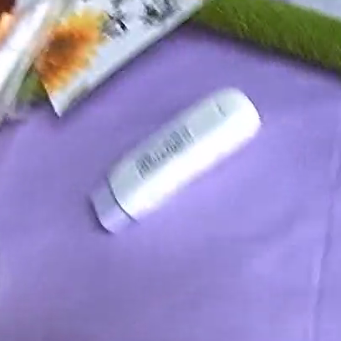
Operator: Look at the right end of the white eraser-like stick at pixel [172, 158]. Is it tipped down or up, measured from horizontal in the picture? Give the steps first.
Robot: Ends: right [250, 100]; left [98, 221]
Result: up
